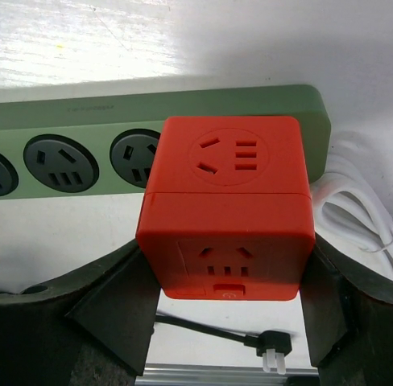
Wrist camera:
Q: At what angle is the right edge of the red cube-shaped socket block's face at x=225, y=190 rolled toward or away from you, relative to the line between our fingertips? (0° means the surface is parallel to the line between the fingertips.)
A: 1 degree away.
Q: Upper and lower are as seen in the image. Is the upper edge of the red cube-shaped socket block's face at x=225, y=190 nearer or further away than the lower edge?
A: Further away.
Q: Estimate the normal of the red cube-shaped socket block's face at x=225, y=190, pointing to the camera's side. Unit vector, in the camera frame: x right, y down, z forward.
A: (-0.10, -0.54, -0.83)
